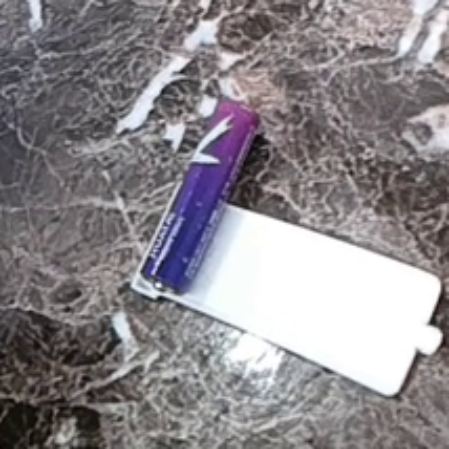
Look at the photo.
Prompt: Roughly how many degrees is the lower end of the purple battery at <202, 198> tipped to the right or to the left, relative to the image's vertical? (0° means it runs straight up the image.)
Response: left by 23 deg

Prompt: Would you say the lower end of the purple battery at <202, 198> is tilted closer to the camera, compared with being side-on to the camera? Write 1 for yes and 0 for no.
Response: 1

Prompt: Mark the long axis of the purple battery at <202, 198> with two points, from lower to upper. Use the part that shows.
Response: <162, 290> and <240, 105>

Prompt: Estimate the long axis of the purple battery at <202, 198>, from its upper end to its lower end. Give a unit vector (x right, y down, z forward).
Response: [-0.41, 0.89, -0.22]

